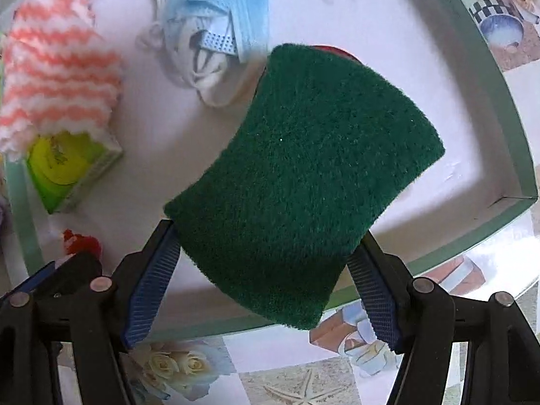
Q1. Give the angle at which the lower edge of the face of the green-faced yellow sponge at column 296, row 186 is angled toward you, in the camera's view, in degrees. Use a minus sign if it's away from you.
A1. 0

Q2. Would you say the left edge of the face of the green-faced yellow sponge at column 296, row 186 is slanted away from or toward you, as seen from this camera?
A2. away

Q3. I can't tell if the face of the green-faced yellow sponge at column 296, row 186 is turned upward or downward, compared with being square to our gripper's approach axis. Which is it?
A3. up

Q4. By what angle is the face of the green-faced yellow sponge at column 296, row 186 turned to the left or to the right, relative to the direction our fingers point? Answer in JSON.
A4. {"direction": "left", "degrees": 19}

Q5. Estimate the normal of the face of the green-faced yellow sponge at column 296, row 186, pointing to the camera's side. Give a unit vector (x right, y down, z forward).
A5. (-0.26, 0.05, -0.96)

